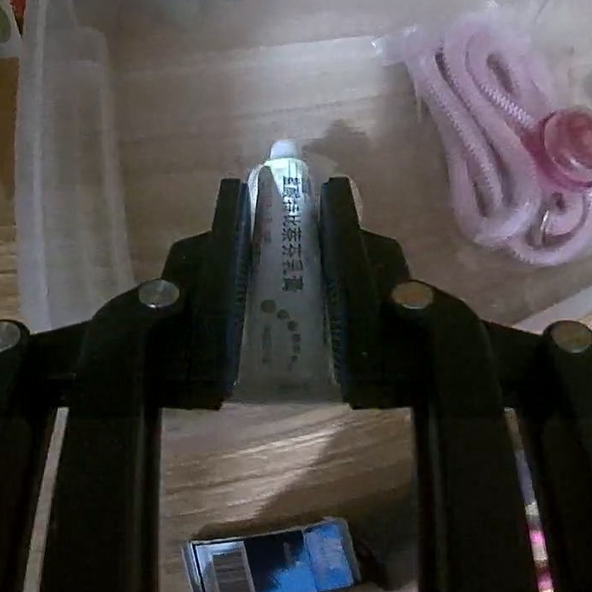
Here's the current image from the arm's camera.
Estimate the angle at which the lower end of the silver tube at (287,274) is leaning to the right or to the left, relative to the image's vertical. Right by 2°
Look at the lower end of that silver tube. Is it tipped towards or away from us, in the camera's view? Towards
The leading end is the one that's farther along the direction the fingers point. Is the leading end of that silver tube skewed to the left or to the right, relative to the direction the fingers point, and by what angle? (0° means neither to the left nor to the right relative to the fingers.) Left by 2°
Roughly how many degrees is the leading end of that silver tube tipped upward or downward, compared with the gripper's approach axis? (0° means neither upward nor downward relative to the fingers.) Up by 24°
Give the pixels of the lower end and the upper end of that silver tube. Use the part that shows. (292,405) and (282,142)
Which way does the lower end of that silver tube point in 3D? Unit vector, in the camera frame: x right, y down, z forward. (0.04, 0.90, -0.43)
